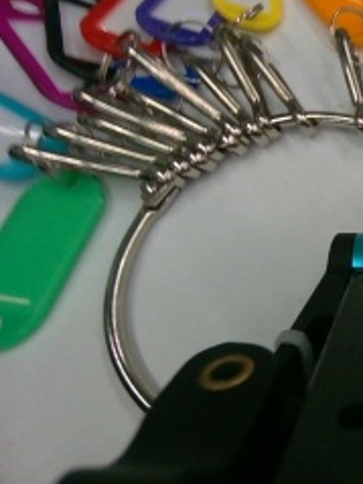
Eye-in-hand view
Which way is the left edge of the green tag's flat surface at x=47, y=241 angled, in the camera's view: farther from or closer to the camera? farther from the camera
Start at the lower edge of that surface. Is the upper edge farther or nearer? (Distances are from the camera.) farther
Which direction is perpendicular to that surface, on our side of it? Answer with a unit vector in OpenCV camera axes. (-0.46, -0.40, -0.79)
